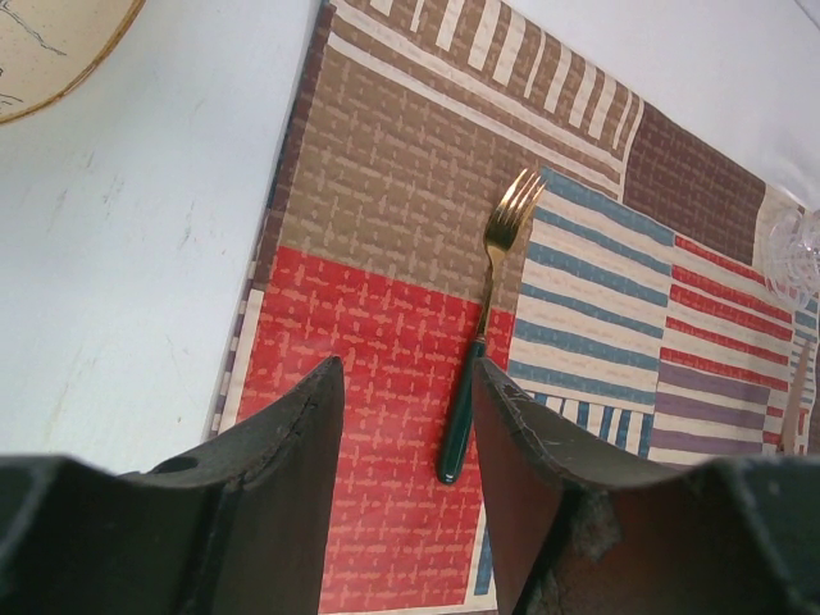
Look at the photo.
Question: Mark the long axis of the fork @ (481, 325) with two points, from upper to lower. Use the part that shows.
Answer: (518, 167) and (443, 483)

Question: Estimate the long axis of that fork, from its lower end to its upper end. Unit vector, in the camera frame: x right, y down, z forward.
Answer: (0.25, -0.95, 0.20)

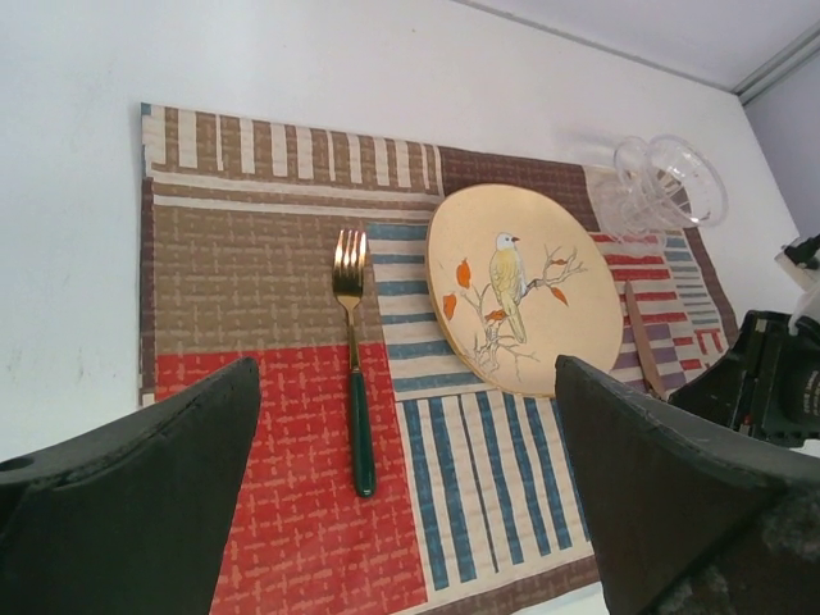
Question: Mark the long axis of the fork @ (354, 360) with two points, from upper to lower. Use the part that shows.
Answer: (343, 229) and (366, 496)

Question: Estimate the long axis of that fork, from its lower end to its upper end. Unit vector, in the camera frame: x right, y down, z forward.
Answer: (-0.12, -0.91, 0.39)

